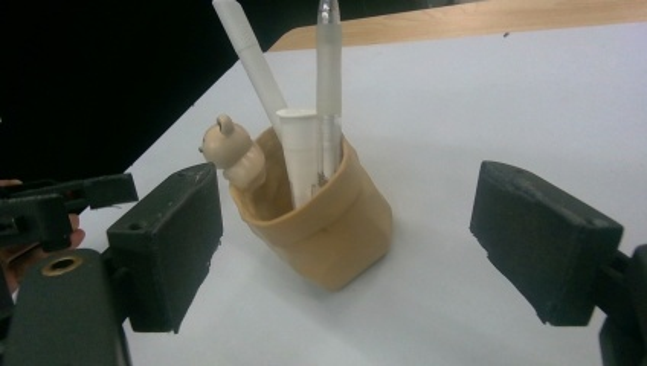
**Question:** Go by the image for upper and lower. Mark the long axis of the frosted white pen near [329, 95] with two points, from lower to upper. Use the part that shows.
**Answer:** [331, 179] and [327, 0]

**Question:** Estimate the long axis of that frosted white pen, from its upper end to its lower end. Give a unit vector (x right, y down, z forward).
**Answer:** x=0.03, y=0.95, z=0.32

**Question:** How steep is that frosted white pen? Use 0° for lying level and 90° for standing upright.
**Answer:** 54°.

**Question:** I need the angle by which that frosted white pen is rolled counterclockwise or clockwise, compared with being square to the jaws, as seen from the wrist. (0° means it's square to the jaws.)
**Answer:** Counterclockwise by 2°.

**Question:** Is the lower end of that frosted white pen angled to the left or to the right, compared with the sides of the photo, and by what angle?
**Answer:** To the right by 1°.

